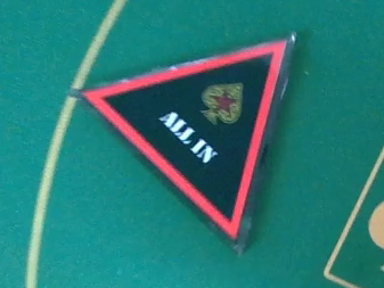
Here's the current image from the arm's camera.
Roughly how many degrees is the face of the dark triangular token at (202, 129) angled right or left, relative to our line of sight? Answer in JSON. {"direction": "left", "degrees": 10}
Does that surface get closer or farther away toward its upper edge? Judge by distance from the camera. farther away
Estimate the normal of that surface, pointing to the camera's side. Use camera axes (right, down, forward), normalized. (-0.18, -0.22, -0.96)
